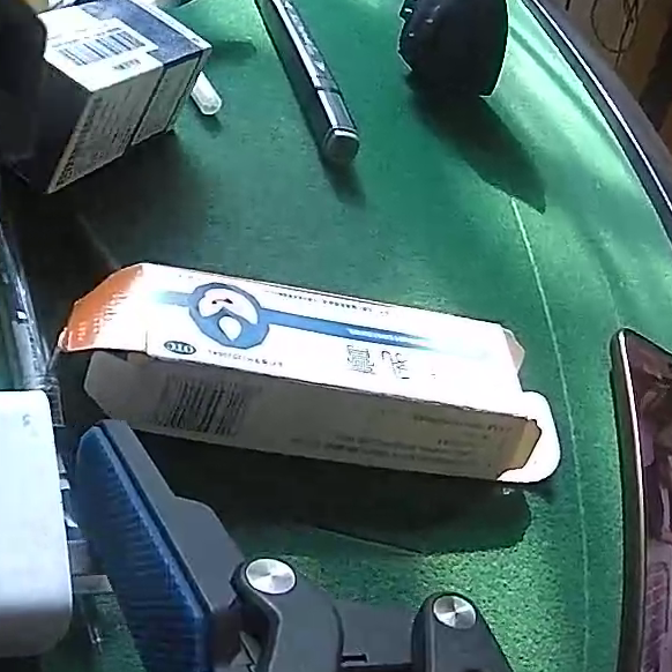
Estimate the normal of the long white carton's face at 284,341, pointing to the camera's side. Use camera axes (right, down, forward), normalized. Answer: (0.42, -0.65, -0.63)
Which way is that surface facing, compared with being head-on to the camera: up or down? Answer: Up.
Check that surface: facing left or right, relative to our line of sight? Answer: Right.
